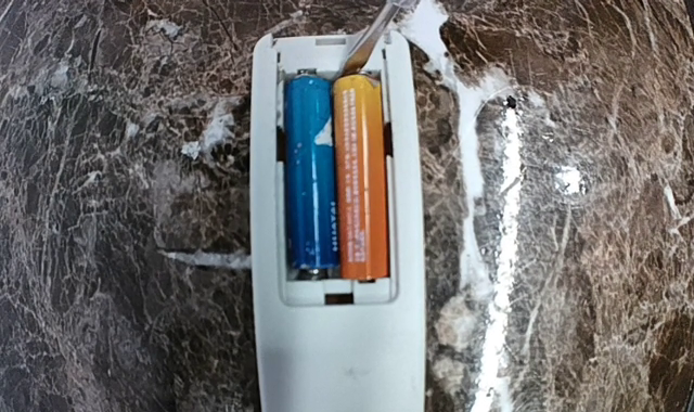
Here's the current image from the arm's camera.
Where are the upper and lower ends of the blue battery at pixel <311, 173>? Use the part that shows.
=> <306, 74> and <316, 273>
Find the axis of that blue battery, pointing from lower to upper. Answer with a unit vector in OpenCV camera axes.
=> x=-0.06, y=-0.99, z=0.14
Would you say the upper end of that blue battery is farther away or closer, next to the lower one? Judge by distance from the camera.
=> Farther away
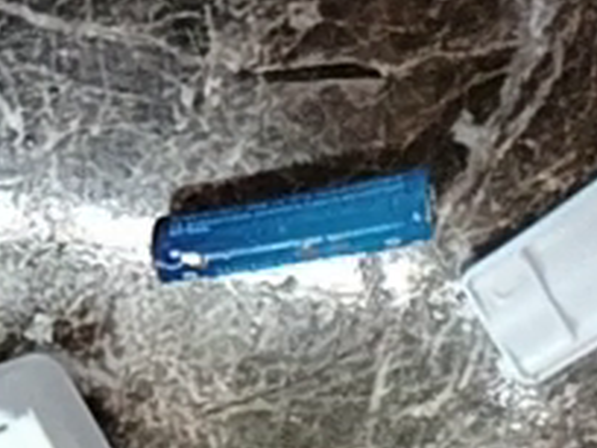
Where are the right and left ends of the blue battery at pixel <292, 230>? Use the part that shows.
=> <432, 203> and <152, 251>
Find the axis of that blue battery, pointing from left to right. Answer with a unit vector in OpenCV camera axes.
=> x=0.98, y=-0.13, z=-0.18
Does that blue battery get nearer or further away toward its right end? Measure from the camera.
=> Nearer
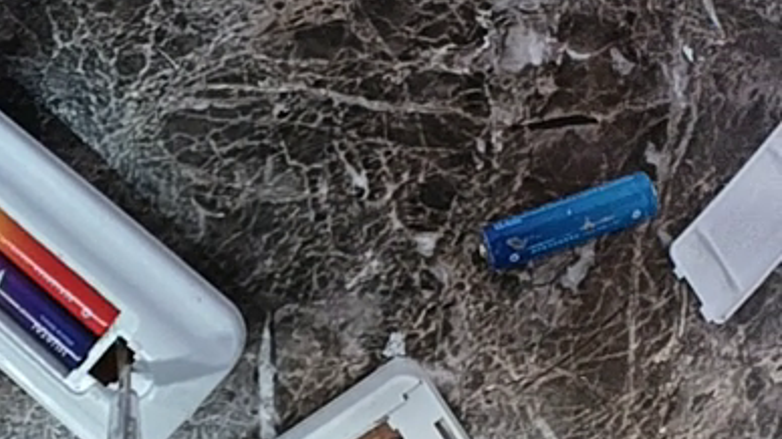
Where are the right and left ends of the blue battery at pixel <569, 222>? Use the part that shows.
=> <654, 191> and <484, 253>
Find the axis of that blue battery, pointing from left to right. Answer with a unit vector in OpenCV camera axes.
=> x=0.94, y=-0.33, z=0.02
